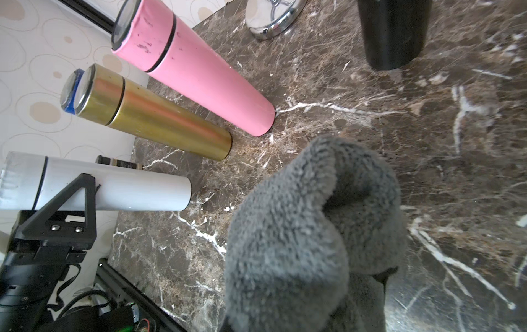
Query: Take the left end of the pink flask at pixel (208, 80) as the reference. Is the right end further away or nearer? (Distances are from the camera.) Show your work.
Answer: Ends: right (270, 127); left (118, 14)
Axis, left to right (right, down, forward): [0.55, 0.20, 0.81]
Result: Further away.
